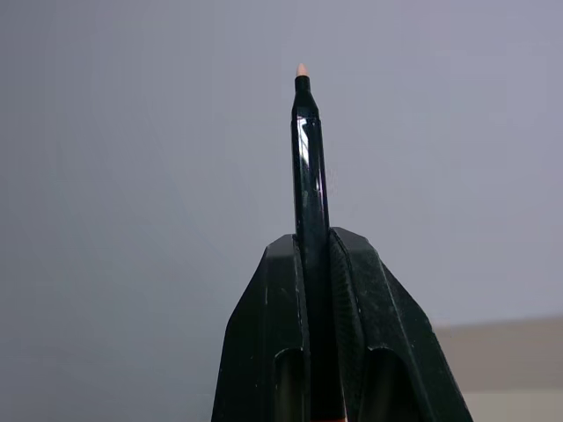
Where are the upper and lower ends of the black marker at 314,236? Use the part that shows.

298,64 and 329,420

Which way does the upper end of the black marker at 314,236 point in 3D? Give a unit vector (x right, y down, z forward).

(-0.04, -0.91, 0.42)

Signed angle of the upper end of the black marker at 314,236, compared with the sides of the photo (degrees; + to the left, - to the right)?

5

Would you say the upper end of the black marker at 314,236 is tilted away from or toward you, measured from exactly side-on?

Away

